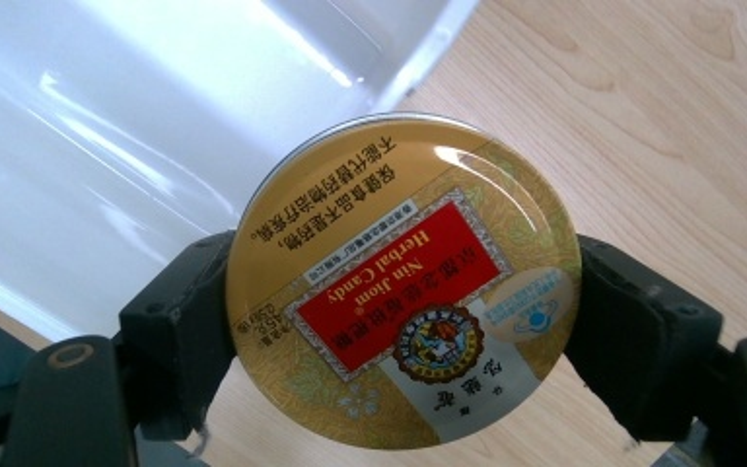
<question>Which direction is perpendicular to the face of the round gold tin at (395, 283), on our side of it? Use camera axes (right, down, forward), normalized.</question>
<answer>[0.06, 0.23, -0.97]</answer>
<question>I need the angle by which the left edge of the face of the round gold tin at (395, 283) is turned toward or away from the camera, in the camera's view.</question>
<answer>7 degrees toward.</answer>
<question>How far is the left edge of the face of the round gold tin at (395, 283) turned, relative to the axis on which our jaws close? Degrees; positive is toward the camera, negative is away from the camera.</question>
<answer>2</answer>
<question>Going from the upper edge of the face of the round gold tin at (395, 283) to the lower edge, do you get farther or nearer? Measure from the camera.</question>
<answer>Farther.</answer>
